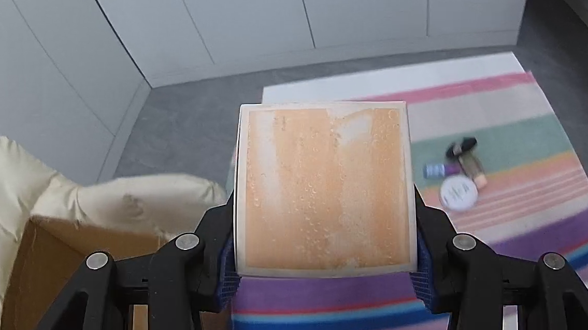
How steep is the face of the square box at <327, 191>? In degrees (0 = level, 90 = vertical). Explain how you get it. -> Normal (right, down, forward): (-0.12, -0.14, -0.98)
Up: (-0.25, -0.51, -0.83)
Result: 24°
